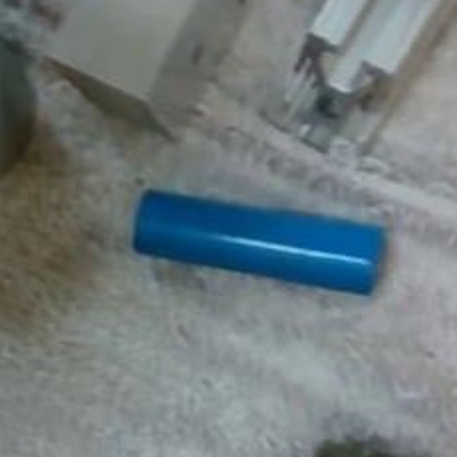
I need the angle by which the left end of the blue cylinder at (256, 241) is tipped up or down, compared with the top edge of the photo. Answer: 9 degrees up
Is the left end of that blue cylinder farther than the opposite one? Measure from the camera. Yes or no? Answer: Yes
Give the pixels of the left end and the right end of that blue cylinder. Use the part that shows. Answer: (136, 222) and (382, 261)
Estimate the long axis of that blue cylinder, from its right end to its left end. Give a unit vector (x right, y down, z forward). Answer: [-0.97, -0.16, 0.20]
